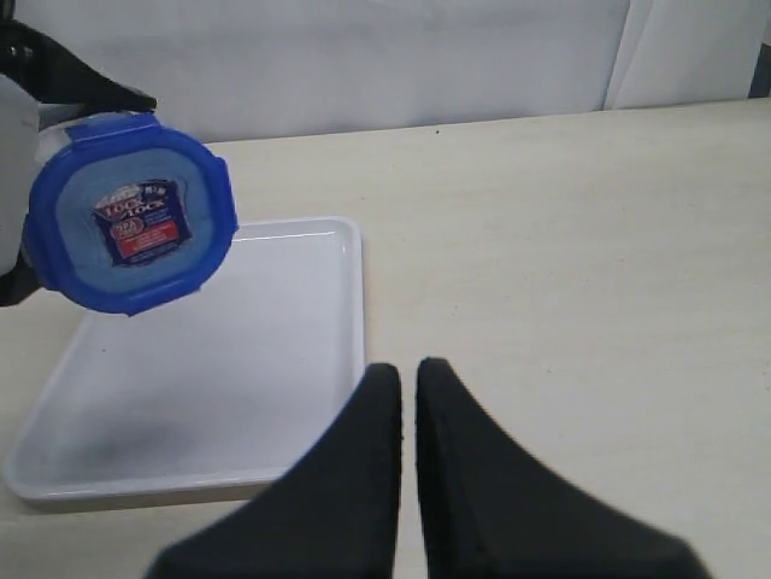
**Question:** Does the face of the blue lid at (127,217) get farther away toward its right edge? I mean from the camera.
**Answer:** yes

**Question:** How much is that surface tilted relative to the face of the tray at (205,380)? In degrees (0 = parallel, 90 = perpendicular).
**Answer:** 89°

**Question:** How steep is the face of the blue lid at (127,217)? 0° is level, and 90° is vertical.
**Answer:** 89°

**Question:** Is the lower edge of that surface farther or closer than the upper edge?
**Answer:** farther

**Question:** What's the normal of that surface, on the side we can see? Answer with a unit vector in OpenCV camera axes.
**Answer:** [0.58, 0.46, -0.68]

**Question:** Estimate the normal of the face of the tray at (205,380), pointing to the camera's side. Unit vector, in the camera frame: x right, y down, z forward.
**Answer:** [-0.04, -0.79, -0.61]

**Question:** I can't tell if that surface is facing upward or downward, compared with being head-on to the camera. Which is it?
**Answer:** up

